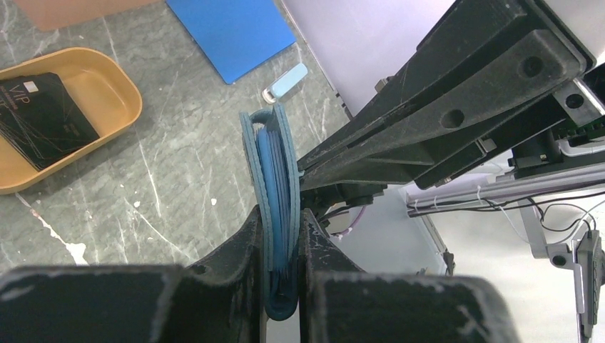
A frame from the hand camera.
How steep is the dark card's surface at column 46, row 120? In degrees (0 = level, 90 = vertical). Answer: 1 deg
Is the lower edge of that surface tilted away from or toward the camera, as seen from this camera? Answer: toward
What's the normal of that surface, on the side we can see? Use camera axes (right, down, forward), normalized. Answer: x=0.67, y=-0.22, z=-0.71
